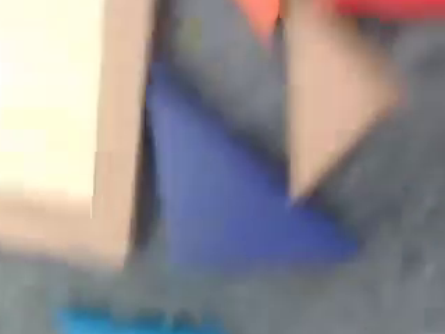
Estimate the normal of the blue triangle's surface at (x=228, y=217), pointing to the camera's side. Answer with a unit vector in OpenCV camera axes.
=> [-0.16, 0.28, -0.95]
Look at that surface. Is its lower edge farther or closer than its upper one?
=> farther
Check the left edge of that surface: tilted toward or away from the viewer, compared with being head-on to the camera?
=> away
